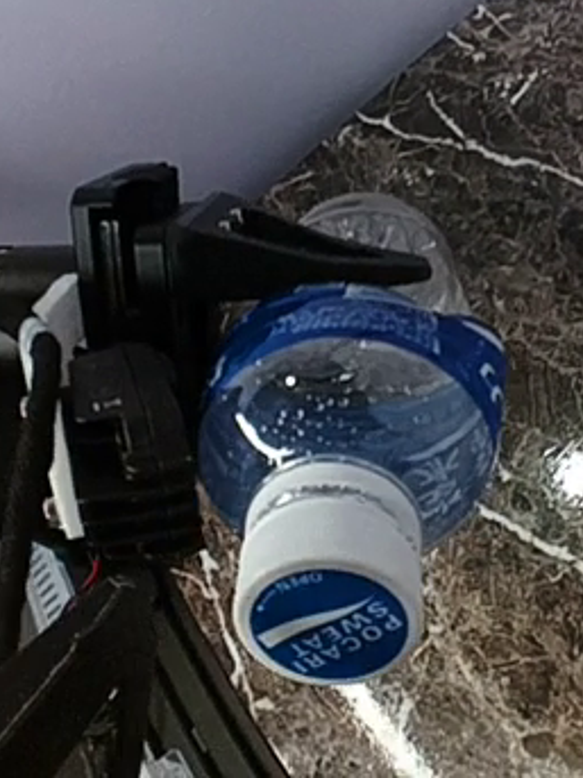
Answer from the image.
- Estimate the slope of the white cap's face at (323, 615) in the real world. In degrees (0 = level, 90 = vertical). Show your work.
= Normal (right, down, forward): x=-0.07, y=0.42, z=-0.91
Up: x=-0.51, y=-0.44, z=-0.74
Result: 59°
